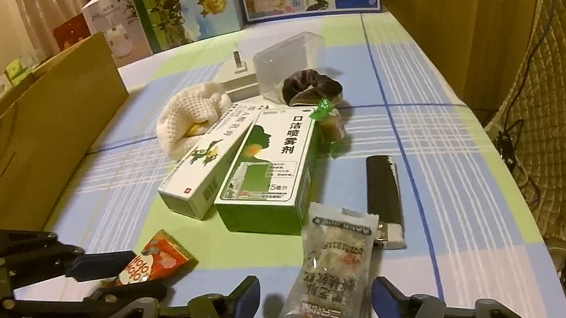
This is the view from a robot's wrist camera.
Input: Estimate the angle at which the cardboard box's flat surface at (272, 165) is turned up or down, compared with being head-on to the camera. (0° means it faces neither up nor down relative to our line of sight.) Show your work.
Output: Normal (right, down, forward): [-0.19, -0.75, -0.63]
Result: up by 49°
